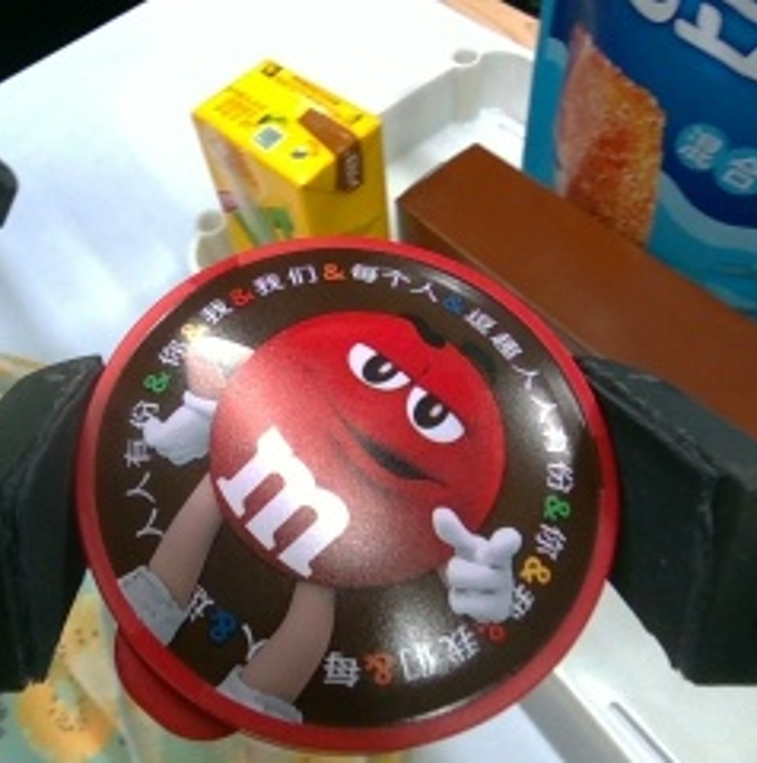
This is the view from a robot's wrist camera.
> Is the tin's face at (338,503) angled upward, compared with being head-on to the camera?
yes
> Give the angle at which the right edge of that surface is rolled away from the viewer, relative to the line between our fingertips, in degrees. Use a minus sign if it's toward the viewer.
1
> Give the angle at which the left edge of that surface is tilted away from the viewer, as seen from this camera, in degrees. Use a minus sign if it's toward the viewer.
-5
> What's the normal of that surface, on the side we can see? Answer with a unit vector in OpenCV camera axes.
[0.14, -0.39, -0.91]
